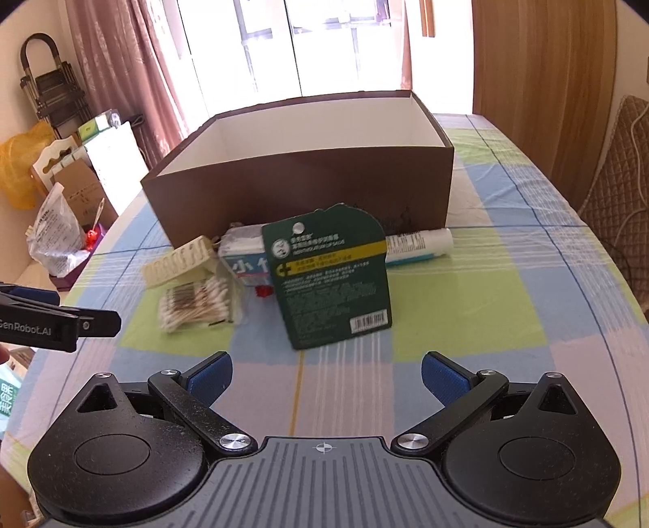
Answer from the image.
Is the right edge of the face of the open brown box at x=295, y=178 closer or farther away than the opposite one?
Closer
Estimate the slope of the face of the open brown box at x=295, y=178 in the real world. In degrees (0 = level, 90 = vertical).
90°
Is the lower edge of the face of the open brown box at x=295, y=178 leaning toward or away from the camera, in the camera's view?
Away
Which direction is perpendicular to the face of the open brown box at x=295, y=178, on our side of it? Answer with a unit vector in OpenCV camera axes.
x=-0.10, y=0.70, z=-0.70
